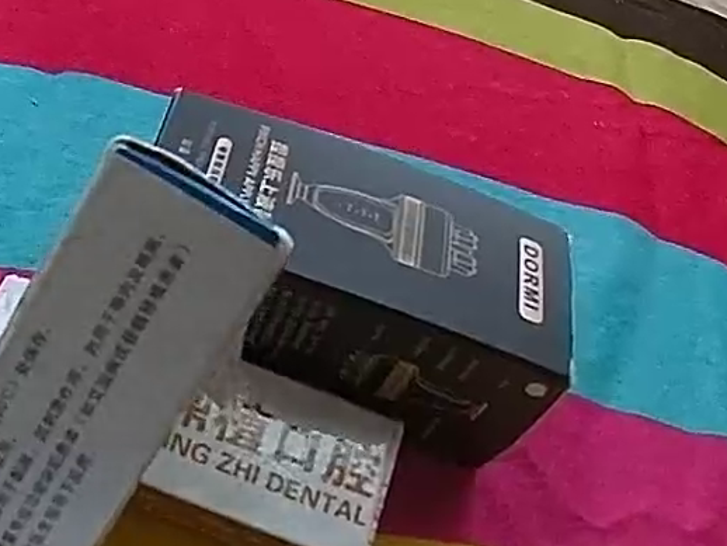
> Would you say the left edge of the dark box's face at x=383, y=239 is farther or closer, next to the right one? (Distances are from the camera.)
closer
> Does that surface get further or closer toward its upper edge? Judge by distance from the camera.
further
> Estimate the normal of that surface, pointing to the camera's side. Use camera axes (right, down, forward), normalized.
[0.34, -0.57, -0.75]
